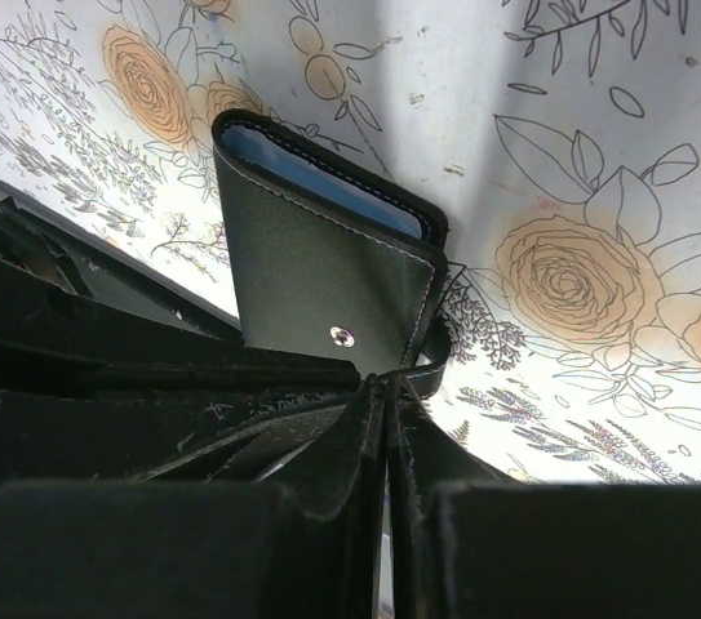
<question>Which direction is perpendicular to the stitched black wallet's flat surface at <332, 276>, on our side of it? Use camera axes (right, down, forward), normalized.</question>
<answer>(-0.53, 0.65, -0.54)</answer>
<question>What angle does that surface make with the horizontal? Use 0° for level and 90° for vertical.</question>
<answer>4 degrees</answer>
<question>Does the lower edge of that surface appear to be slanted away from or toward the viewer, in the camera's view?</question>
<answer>away</answer>
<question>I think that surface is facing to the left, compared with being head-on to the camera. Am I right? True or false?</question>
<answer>true</answer>
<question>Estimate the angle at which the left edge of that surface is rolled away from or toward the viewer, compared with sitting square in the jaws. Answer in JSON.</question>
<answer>{"direction": "away", "degrees": 29}</answer>
